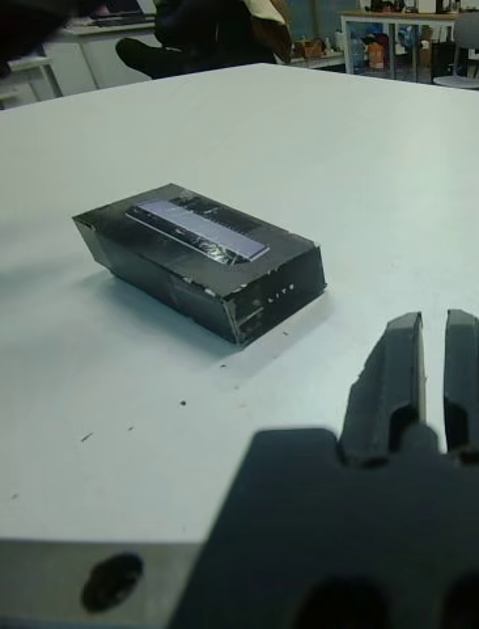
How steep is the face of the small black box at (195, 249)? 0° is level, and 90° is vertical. 3°
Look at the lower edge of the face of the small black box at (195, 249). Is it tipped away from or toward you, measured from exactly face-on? Toward me
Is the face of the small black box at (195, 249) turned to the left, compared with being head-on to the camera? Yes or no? Yes
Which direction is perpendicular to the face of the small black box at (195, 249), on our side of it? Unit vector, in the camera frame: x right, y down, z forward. (-0.26, -0.75, -0.60)
